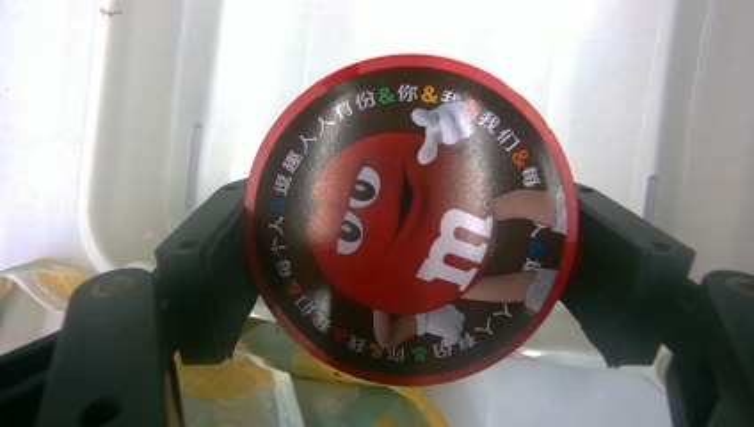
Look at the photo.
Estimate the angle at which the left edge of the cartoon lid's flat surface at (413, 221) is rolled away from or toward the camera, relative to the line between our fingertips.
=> 5° away
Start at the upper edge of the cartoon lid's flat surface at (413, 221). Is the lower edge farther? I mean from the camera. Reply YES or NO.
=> YES
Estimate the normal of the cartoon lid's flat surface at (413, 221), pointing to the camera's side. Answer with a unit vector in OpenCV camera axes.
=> (-0.09, 0.17, -0.98)
